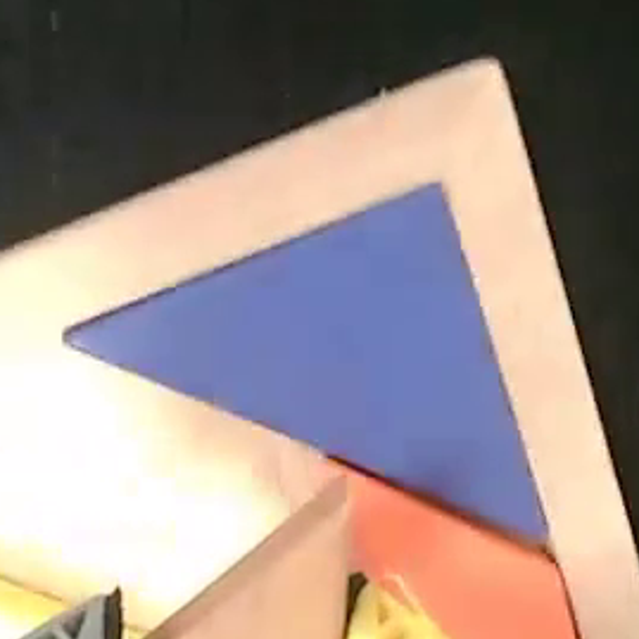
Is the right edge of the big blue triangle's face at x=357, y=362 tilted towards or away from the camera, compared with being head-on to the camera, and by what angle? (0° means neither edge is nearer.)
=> 6° away.
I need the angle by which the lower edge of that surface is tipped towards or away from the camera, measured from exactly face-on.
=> 17° away.
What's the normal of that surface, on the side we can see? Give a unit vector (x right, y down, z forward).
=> (0.06, 0.25, -0.97)
